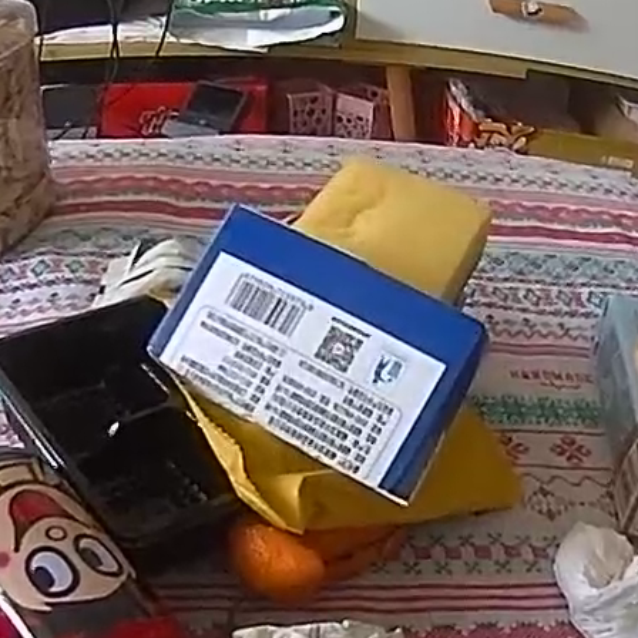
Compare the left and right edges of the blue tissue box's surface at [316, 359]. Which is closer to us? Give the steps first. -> Normal (right, down, forward): x=-0.24, y=-0.27, z=-0.93
Result: the right edge
